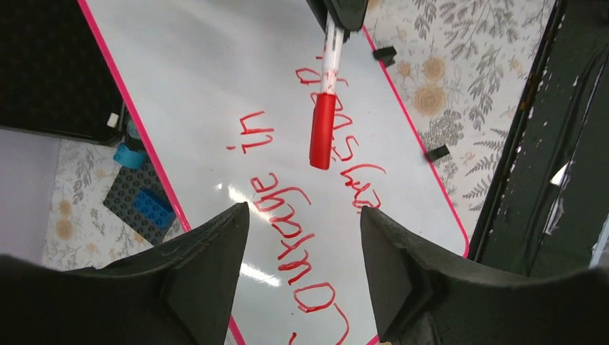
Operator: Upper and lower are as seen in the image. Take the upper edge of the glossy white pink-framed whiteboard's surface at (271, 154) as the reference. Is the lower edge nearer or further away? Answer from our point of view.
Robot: Nearer
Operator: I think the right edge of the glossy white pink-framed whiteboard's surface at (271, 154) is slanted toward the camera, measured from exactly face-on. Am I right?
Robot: No
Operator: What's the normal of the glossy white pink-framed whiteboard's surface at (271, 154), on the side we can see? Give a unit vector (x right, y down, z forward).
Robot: (0.43, -0.24, -0.87)
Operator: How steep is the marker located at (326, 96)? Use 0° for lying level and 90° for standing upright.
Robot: 4 deg
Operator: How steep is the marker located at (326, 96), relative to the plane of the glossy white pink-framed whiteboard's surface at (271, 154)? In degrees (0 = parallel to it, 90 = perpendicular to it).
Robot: 18 deg
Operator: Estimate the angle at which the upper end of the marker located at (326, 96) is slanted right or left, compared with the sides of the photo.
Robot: Right by 8 deg
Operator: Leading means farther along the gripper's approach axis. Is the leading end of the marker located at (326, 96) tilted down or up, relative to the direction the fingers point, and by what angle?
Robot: Up by 41 deg
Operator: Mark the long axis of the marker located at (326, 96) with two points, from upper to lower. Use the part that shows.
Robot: (337, 14) and (316, 168)
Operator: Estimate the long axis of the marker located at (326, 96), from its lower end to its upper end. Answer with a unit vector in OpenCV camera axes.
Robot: (0.13, -0.99, -0.01)
